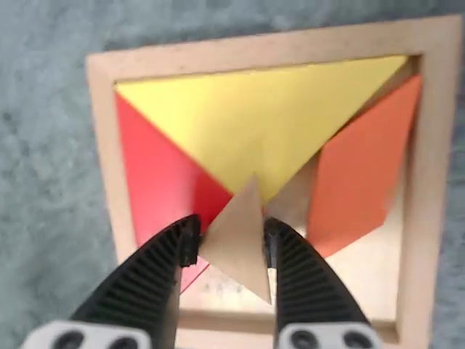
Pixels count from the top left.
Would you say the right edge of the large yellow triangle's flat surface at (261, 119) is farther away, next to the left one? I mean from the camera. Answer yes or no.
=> No
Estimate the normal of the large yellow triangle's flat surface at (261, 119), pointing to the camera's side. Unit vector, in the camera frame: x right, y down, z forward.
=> x=-0.24, y=0.26, z=-0.94
